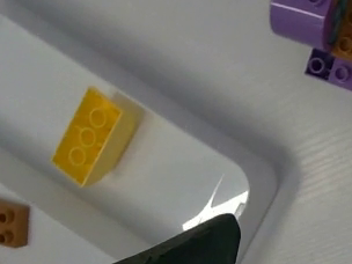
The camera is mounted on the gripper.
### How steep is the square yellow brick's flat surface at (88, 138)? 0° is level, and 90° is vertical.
1°.

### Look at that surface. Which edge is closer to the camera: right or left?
Right.

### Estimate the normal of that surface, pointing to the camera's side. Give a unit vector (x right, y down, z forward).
x=-0.55, y=0.03, z=-0.84

